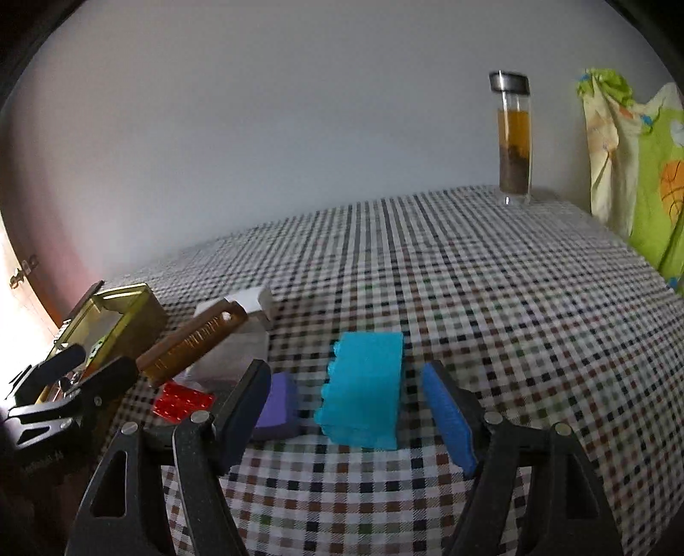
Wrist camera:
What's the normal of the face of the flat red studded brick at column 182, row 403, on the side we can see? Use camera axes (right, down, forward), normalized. [-0.19, -0.79, -0.58]
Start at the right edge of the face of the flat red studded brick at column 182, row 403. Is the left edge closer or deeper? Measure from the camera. deeper
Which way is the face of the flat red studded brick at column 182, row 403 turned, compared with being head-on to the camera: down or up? up
